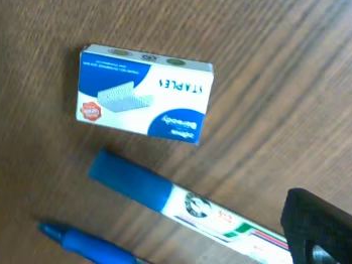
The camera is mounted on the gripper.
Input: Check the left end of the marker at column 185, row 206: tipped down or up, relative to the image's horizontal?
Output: up
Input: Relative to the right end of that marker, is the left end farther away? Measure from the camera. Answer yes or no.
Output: no
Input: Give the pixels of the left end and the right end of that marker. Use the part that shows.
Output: column 94, row 161 and column 292, row 260
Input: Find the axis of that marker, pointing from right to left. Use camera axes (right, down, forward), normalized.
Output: [-0.89, -0.44, -0.15]
